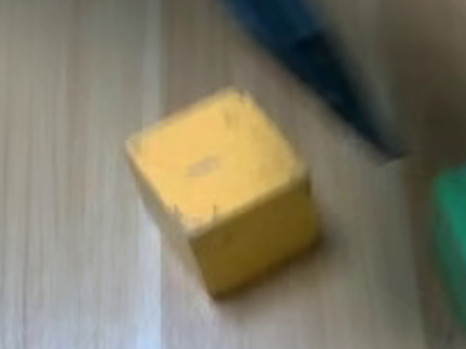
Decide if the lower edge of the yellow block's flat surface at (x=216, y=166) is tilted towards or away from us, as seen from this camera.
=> towards
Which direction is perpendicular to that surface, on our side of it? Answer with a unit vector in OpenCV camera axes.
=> [-0.13, -0.59, -0.80]
